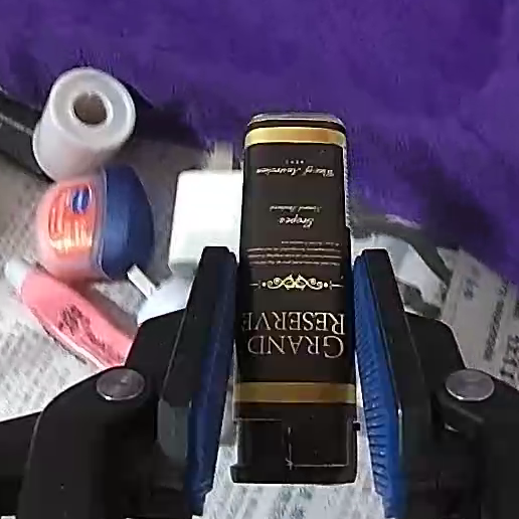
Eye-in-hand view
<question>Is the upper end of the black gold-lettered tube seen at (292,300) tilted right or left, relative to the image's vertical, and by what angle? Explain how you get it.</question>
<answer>Ends: upper (291,115); lower (293,484)
Result: 0°</answer>
